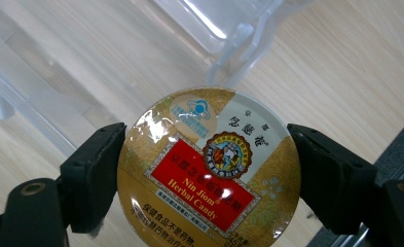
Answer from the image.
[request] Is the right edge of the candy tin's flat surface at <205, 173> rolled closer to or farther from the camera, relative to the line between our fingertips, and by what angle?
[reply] Closer to the camera by 1 deg.
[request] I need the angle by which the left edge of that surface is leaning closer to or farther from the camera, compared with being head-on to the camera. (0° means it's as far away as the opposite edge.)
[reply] Closer to the camera by 4 deg.
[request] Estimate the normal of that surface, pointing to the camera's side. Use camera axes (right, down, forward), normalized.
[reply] (0.05, 0.06, -1.00)
